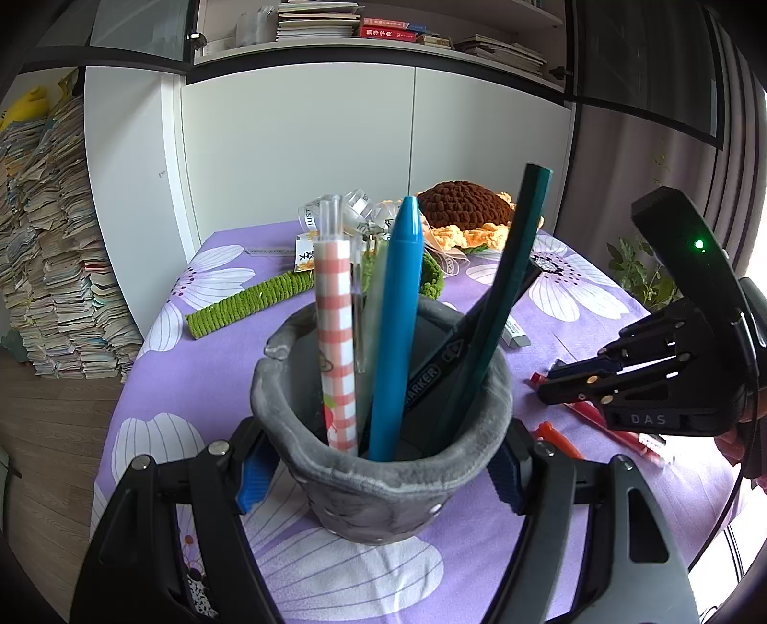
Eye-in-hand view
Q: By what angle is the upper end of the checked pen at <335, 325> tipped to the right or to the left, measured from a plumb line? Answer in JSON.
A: {"direction": "right", "degrees": 3}
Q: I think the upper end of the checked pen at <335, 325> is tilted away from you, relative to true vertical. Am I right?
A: Yes.
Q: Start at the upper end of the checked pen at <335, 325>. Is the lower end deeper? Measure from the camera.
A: Yes.
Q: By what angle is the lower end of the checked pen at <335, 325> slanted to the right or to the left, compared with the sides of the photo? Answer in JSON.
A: {"direction": "right", "degrees": 2}
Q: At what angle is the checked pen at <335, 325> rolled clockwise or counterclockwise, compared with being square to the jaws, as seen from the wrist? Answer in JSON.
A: {"direction": "none", "degrees": 0}
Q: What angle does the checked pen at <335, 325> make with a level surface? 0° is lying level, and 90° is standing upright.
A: 67 degrees.
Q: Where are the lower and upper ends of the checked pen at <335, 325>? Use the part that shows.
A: <342, 456> and <334, 195>
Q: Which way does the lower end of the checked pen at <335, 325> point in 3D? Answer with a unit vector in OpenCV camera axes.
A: x=-0.01, y=0.97, z=0.24
